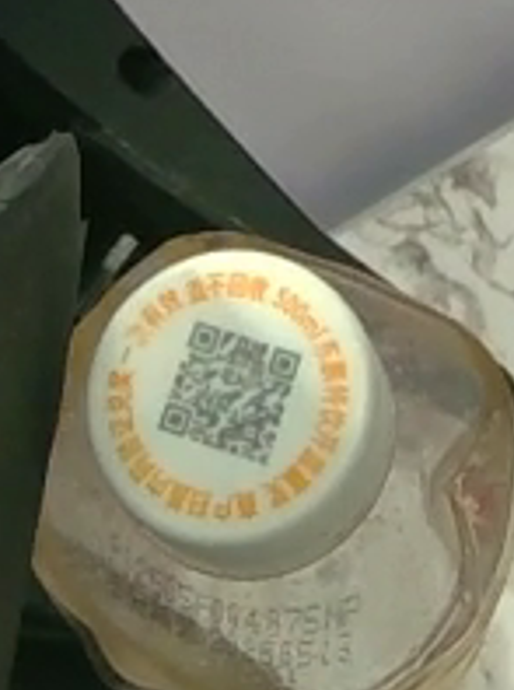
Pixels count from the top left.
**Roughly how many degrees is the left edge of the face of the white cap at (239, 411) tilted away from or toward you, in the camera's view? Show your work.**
Normal (right, down, forward): (-0.12, -0.15, -0.98)
Result: away from me by 8°

